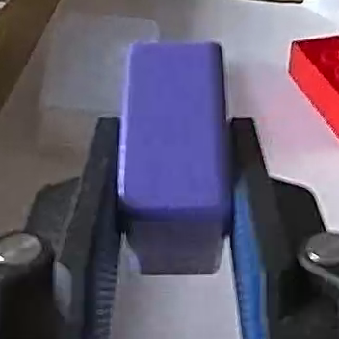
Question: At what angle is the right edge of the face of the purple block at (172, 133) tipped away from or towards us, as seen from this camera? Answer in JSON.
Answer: {"direction": "towards", "degrees": 3}

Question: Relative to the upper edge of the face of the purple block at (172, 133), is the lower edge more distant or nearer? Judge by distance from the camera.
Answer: Nearer.

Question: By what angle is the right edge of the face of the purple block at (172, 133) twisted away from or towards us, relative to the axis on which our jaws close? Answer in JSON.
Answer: {"direction": "towards", "degrees": 3}

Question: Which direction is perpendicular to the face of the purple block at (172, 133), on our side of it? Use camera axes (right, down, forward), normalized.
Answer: [-0.05, -0.43, -0.90]

